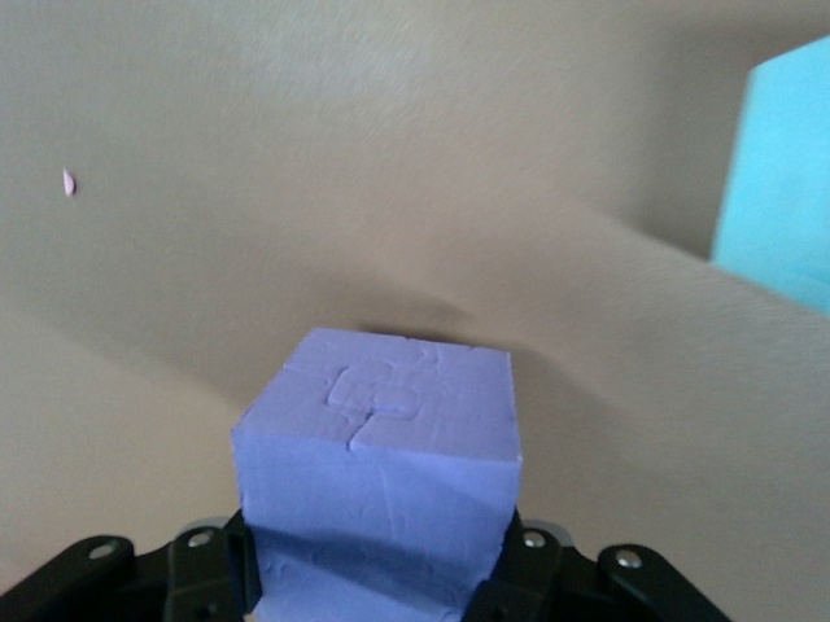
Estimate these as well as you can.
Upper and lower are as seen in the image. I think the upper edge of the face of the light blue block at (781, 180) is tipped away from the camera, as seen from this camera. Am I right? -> Yes
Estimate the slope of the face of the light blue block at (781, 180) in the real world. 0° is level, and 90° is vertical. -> 88 deg
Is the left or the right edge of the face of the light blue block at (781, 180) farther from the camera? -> Left
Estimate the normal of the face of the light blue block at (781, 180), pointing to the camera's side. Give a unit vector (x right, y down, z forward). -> [-0.99, -0.09, 0.11]
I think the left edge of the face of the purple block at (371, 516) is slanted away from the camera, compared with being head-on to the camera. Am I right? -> Yes
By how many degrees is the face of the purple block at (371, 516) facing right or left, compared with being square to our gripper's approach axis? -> Left by 7 deg
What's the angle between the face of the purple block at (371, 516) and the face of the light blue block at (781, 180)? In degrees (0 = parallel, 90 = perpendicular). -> 89 deg
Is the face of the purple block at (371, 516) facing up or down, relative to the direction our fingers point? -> Down
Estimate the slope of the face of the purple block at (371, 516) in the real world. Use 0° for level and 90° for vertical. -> 5 deg
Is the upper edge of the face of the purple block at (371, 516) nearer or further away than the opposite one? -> Nearer
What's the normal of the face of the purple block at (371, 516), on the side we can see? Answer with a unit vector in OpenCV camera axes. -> [-0.11, 0.35, -0.93]
